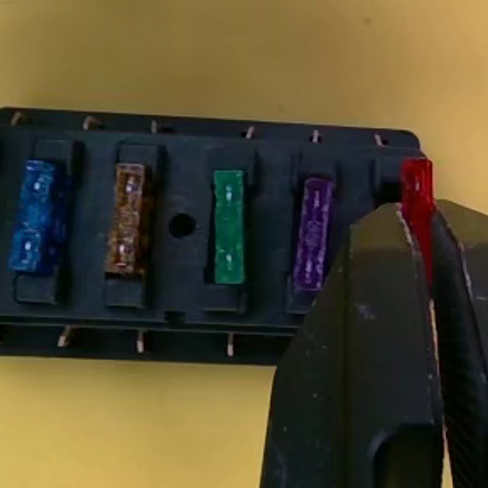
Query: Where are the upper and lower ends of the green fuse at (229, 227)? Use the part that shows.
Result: (229, 171) and (229, 284)
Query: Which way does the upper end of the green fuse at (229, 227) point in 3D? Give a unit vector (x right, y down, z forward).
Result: (-0.01, -0.99, 0.14)
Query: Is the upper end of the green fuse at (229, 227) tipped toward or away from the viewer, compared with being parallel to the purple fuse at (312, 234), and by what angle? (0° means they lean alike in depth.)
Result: 5 degrees away from the viewer
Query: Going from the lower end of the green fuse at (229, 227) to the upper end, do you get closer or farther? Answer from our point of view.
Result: Farther
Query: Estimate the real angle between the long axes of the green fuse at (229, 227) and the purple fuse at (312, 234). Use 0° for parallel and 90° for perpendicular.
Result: 9 degrees
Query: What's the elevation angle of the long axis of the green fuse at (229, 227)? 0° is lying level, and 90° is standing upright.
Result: 3 degrees
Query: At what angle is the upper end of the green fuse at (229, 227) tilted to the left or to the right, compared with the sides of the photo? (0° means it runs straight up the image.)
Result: 0 degrees
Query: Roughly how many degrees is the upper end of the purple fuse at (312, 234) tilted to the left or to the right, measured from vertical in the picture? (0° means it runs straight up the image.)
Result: 7 degrees to the right
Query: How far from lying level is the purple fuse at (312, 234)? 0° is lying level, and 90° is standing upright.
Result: 1 degree
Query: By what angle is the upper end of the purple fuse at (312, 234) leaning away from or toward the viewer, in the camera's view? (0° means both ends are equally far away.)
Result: 4 degrees away from the viewer
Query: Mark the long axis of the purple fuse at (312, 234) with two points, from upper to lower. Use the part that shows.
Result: (319, 178) and (306, 291)
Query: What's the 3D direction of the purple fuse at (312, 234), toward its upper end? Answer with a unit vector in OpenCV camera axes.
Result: (0.12, -0.99, 0.05)
